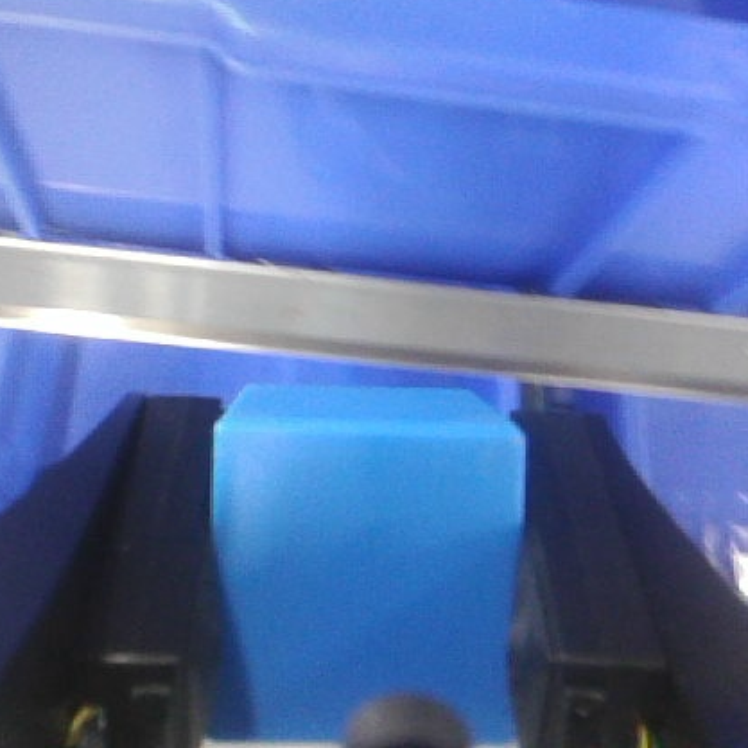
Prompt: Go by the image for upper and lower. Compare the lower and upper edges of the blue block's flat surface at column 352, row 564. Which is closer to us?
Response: the upper edge

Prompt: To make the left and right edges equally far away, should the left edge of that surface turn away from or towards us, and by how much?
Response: turn it 5° away from us

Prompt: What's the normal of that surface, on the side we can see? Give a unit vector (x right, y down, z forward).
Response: (0.10, 0.19, -0.98)

